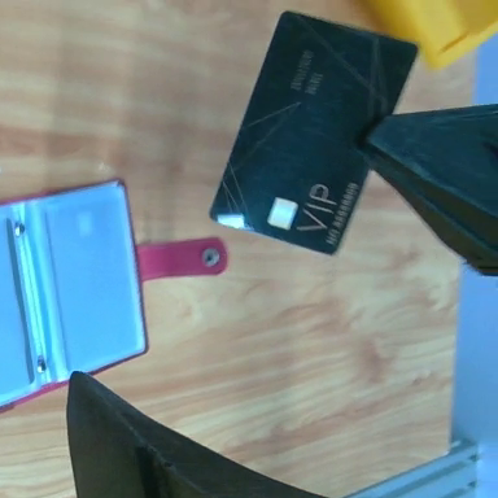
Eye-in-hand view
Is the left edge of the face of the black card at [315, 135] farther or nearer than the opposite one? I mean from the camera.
Nearer

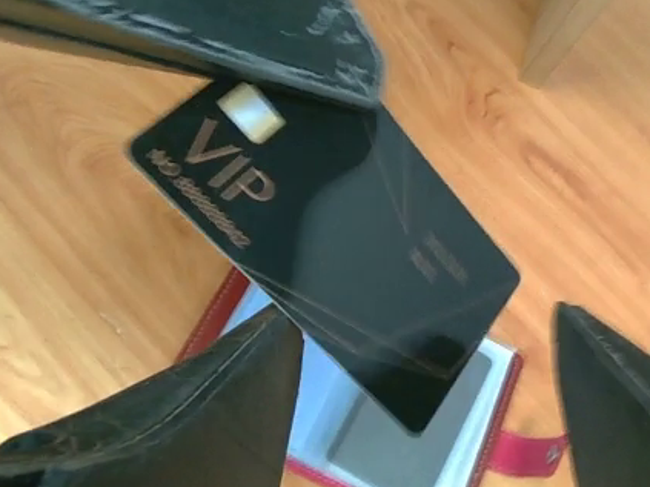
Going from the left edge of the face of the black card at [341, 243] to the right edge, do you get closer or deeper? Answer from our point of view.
Deeper

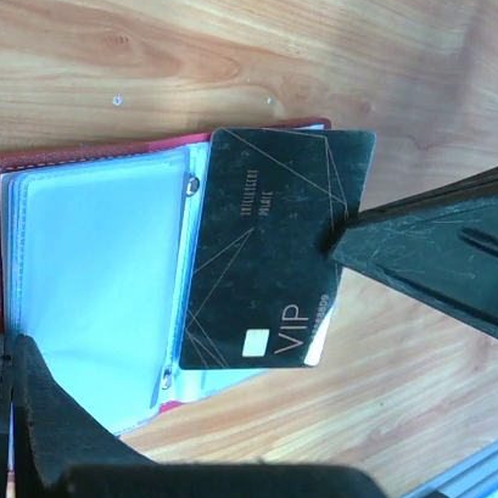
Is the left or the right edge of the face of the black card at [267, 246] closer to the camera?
The left edge

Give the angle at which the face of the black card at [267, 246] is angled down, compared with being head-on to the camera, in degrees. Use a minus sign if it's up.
16

